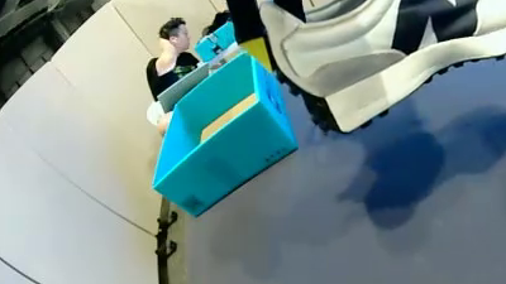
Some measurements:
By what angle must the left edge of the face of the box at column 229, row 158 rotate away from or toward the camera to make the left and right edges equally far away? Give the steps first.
Normal (right, down, forward): x=0.10, y=0.59, z=-0.80
Result: turn it 4 degrees away from the camera
